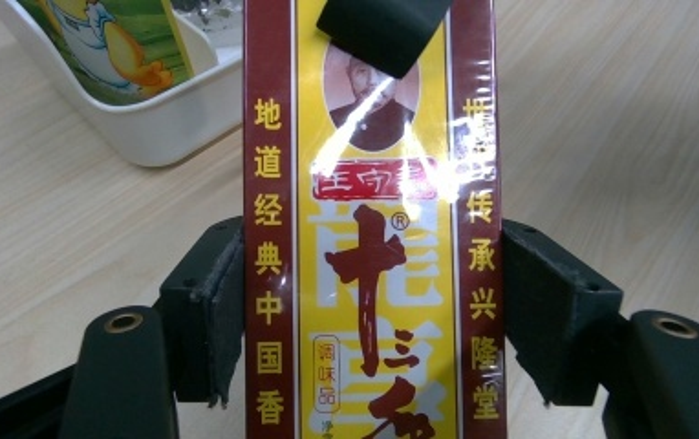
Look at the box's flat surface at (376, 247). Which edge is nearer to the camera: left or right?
the left edge
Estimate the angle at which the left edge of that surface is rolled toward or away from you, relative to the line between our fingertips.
toward me by 3 degrees
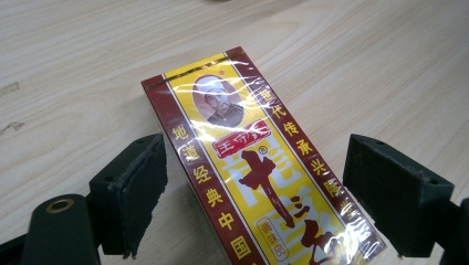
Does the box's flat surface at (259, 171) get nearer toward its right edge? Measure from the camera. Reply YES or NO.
NO
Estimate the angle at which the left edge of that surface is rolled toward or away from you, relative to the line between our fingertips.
toward me by 6 degrees
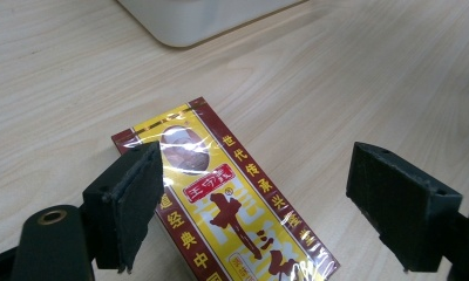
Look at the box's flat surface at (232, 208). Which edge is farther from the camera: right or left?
the right edge
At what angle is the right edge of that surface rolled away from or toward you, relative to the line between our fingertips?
away from me by 10 degrees
